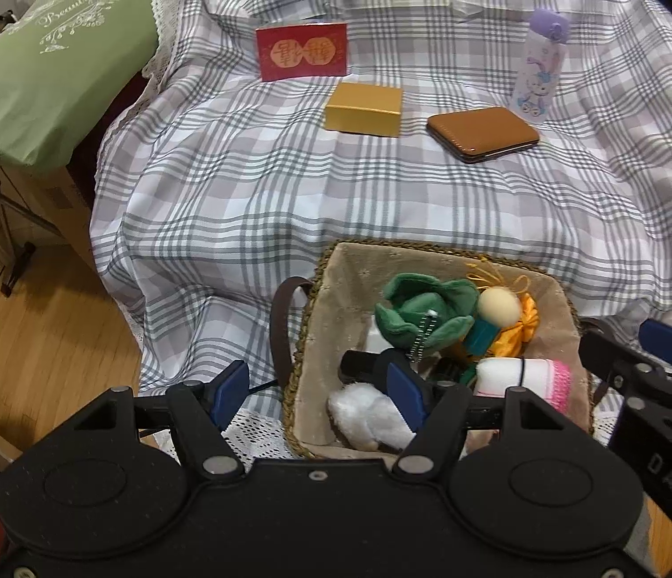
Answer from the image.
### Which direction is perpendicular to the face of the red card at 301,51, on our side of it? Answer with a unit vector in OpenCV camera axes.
x=0.12, y=0.80, z=-0.58

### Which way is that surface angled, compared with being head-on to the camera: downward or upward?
downward

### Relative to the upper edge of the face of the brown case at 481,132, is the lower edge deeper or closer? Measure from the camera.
closer

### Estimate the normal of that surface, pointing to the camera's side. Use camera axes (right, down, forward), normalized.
x=0.00, y=-0.48, z=-0.88

